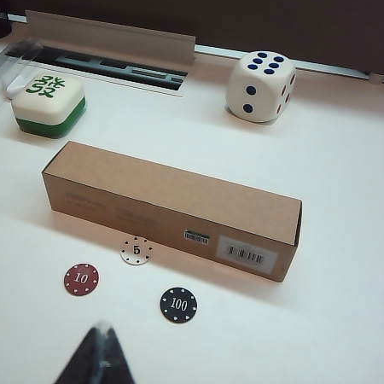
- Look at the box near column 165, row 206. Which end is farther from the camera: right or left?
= left
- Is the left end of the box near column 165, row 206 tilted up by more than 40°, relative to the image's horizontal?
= no
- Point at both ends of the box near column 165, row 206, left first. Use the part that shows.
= column 44, row 166 and column 296, row 250
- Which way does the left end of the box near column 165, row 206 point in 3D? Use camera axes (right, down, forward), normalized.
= x=-0.94, y=-0.30, z=0.14
